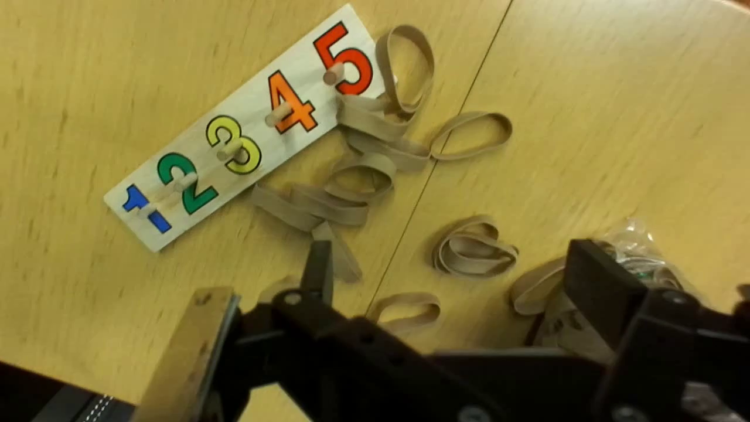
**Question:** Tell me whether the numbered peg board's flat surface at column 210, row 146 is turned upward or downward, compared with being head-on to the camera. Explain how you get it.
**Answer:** Normal (right, down, forward): [-0.06, 0.35, -0.93]
Result: downward

